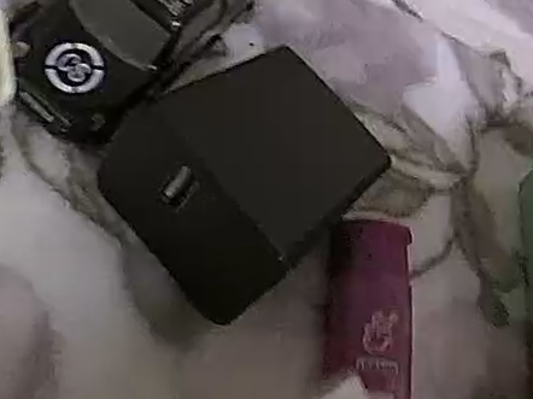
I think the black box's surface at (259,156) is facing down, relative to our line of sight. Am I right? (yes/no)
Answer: No.
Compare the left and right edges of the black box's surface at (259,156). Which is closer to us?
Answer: Left.
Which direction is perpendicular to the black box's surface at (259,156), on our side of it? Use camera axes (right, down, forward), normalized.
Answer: [0.51, -0.50, -0.70]
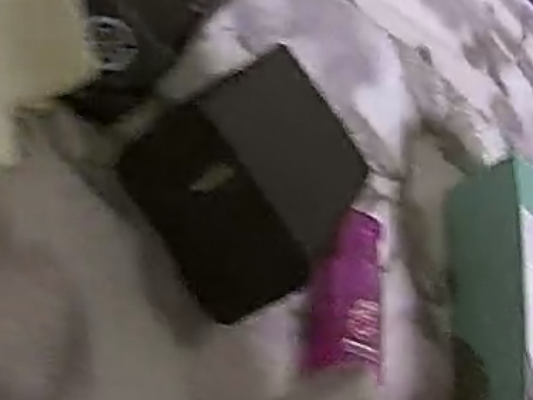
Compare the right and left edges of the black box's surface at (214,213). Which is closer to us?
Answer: Right.
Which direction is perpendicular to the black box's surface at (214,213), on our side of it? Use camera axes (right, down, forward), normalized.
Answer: [-0.37, 0.39, -0.85]
